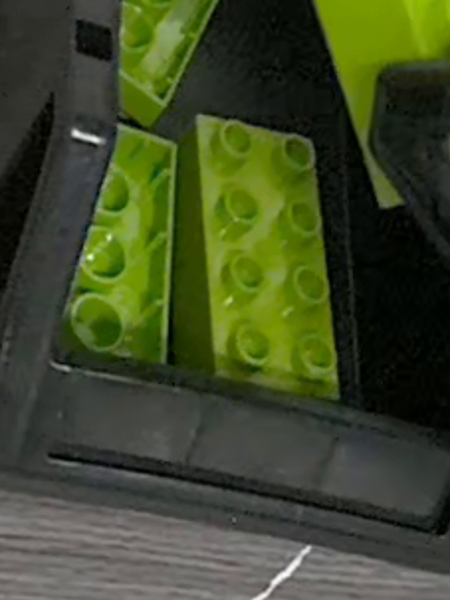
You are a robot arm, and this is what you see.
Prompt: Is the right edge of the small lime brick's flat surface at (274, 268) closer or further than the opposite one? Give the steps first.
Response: Normal (right, down, forward): (0.47, -0.46, -0.76)
Result: Further.

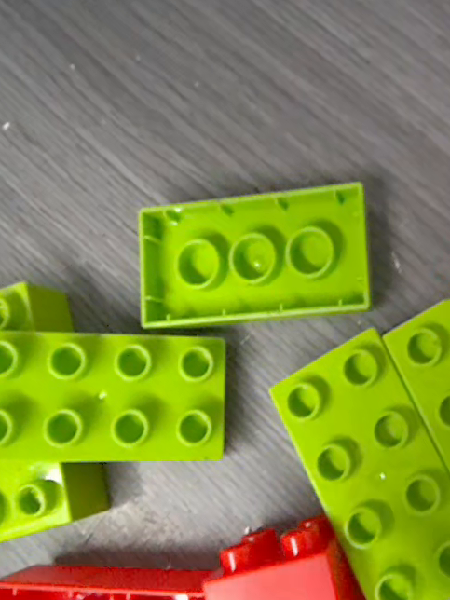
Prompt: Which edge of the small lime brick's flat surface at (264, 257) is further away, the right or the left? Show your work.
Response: Normal (right, down, forward): (-0.36, -0.09, -0.93)
Result: Left.

